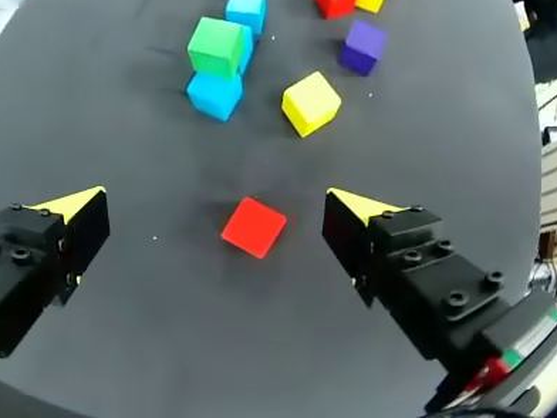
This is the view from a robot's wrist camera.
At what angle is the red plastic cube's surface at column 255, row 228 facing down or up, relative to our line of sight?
1 degree up
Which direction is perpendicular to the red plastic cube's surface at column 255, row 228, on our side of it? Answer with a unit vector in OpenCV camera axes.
x=0.05, y=-0.08, z=-1.00
